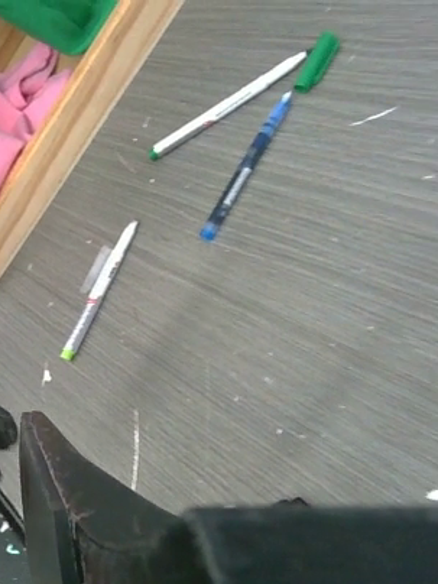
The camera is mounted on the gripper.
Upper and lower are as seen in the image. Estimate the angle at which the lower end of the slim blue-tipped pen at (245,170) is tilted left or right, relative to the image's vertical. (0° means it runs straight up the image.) left by 31°
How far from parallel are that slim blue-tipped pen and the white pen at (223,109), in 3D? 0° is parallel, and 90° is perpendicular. 43°
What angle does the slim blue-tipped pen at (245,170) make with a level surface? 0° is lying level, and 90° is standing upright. 0°
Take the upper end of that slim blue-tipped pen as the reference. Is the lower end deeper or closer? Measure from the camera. closer
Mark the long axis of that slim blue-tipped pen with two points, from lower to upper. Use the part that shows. (204,239) and (291,92)
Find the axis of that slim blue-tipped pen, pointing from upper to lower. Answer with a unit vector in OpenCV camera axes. [-0.47, 0.86, -0.20]
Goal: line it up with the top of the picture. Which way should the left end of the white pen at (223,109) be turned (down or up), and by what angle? turn it up by 33°
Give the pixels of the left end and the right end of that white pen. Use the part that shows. (149,156) and (308,53)
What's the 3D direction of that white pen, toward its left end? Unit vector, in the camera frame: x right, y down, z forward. [-0.88, 0.42, 0.23]
